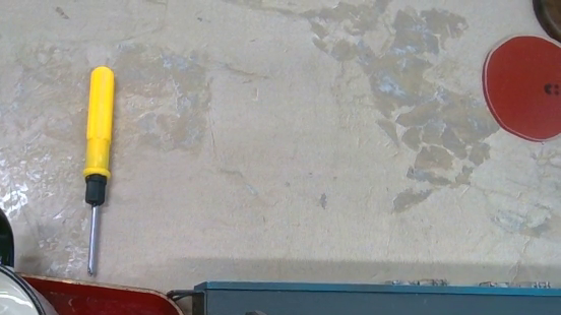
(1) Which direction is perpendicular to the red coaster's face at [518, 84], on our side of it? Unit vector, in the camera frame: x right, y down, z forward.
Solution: [0.34, -0.34, -0.88]
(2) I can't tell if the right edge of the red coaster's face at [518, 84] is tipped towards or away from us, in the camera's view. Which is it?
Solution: away
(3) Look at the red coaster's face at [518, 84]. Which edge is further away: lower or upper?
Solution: upper
